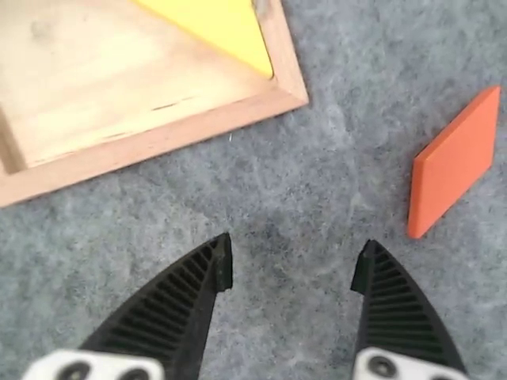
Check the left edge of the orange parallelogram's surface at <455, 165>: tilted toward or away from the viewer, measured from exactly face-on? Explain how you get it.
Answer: Normal (right, down, forward): x=0.19, y=0.14, z=-0.97
Result: toward
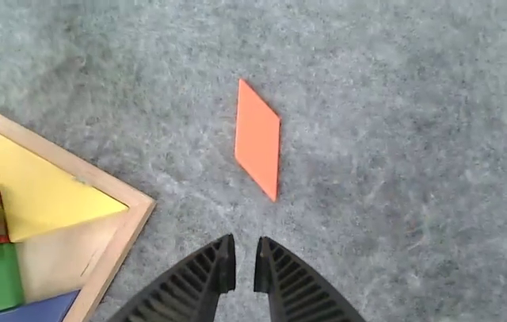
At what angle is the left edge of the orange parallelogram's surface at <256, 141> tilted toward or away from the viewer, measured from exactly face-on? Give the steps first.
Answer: Normal (right, down, forward): x=-0.01, y=-0.22, z=-0.98
Result: 0°
